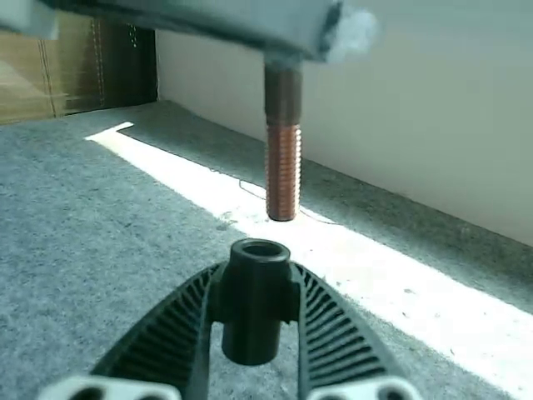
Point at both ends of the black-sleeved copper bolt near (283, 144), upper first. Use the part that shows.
(284, 62) and (282, 220)

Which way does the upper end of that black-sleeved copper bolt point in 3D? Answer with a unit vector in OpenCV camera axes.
[-0.01, -0.92, -0.39]

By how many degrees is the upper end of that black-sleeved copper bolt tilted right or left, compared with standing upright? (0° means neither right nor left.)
6° left

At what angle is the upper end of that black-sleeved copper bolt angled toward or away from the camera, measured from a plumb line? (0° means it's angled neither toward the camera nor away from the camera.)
6° away from the camera

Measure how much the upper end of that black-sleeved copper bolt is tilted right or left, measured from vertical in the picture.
1° right

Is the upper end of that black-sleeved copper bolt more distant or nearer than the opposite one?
nearer

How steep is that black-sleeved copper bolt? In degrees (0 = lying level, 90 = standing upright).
81°

